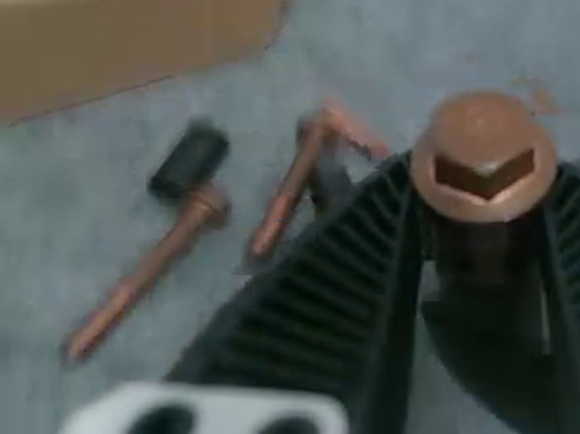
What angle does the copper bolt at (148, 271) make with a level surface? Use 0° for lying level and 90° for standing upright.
5 degrees

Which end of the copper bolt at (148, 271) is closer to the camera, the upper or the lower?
lower

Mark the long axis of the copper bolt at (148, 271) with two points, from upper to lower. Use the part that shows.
(221, 191) and (67, 360)

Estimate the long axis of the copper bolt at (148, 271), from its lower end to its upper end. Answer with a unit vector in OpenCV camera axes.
x=0.53, y=-0.70, z=0.47

